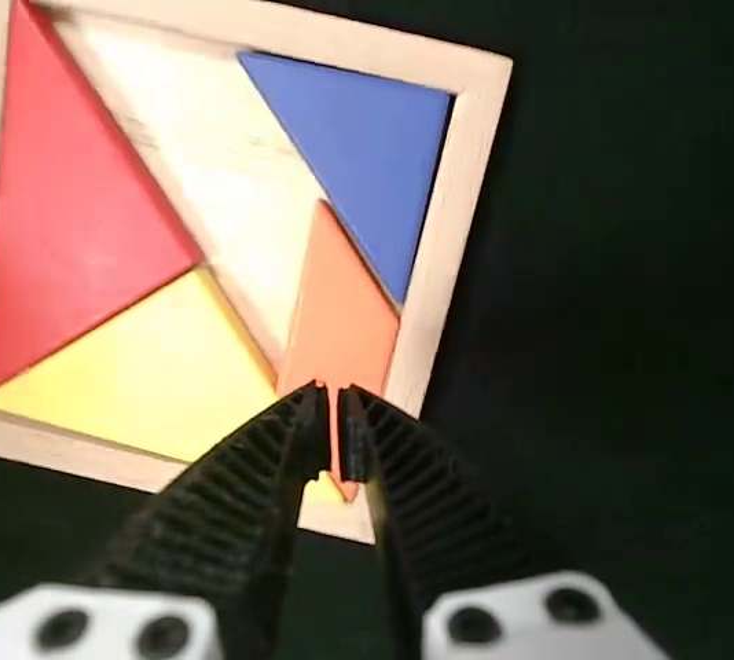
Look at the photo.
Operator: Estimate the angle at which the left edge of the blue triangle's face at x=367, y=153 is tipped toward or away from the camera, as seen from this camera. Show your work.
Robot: Normal (right, down, forward): (-0.05, 0.19, -0.98)
Result: away by 3 degrees
